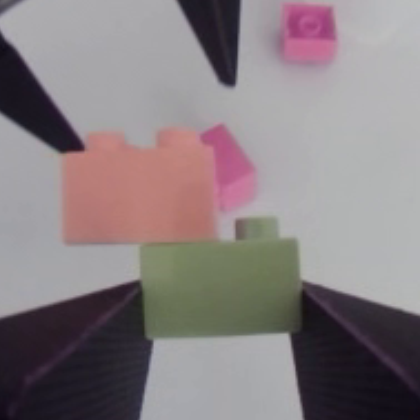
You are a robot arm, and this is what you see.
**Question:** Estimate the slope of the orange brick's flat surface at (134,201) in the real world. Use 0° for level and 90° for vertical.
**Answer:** 21 degrees

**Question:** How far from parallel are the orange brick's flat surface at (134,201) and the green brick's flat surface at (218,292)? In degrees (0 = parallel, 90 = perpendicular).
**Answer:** 6 degrees

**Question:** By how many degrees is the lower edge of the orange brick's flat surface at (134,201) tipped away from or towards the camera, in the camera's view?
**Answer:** 4 degrees towards

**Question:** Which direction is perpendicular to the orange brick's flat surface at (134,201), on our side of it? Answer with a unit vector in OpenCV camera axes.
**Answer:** x=0.02, y=-0.05, z=-1.00

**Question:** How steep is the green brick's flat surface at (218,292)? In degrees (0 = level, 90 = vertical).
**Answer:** 22 degrees

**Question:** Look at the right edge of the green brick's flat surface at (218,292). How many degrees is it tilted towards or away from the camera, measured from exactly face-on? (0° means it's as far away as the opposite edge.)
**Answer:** 4 degrees towards

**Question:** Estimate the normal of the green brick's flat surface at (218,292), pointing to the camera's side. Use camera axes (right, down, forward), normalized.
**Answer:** x=-0.08, y=-0.02, z=-1.00

